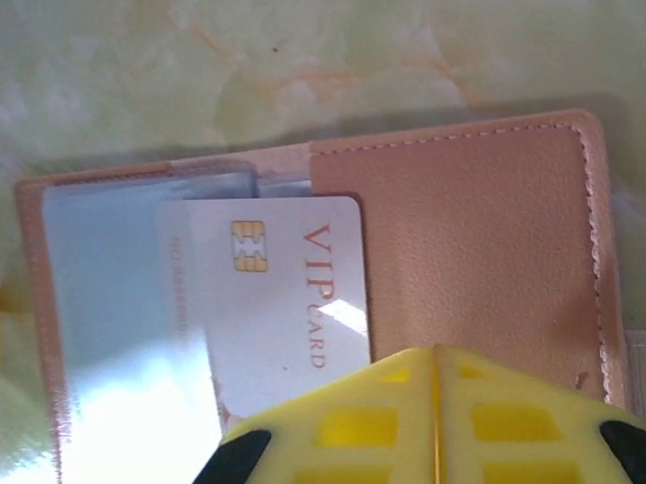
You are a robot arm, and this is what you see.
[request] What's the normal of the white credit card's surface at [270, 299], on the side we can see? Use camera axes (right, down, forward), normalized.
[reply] (-0.52, 0.18, -0.83)
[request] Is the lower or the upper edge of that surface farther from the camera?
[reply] Lower
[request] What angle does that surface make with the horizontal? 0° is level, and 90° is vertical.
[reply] 0 deg
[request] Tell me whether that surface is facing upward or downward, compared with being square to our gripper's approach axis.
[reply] Up
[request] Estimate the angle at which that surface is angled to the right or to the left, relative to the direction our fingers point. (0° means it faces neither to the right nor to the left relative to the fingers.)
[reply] Left by 21 deg
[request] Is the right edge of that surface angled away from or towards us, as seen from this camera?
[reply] Towards
